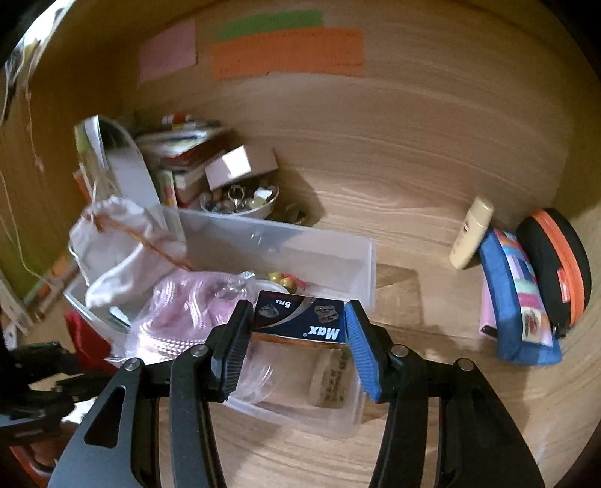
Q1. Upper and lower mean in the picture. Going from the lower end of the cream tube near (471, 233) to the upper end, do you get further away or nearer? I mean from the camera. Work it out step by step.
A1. Ends: upper (485, 199); lower (454, 267)
Axis, lower to upper (right, down, forward): x=-0.03, y=-0.76, z=-0.65
Result: nearer

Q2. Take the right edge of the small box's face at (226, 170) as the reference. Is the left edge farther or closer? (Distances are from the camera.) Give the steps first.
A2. Normal (right, down, forward): x=-0.36, y=0.38, z=-0.85
Result: farther

